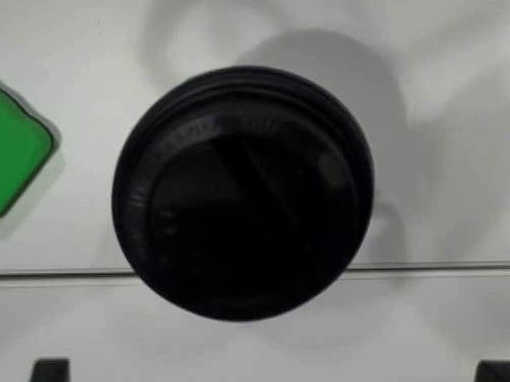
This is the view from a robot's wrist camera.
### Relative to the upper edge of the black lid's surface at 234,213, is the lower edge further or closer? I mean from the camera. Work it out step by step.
Normal (right, down, forward): [-0.02, 0.29, -0.96]
Result: Further

